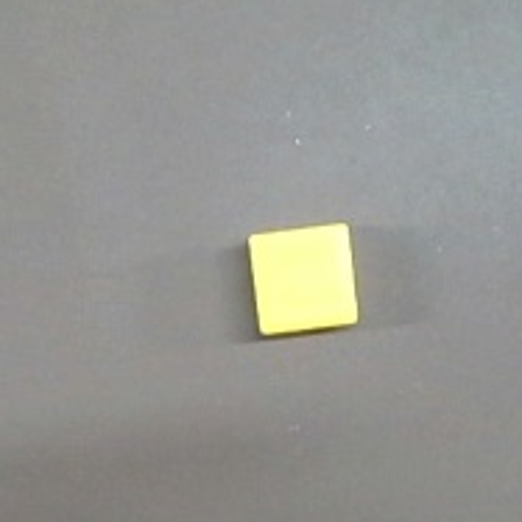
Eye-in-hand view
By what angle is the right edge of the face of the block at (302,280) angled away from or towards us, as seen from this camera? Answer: 0 degrees
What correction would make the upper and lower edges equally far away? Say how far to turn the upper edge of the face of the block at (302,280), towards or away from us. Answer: turn it 1 degree away from us
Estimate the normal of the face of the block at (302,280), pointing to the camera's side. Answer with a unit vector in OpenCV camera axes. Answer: x=-0.05, y=0.01, z=-1.00
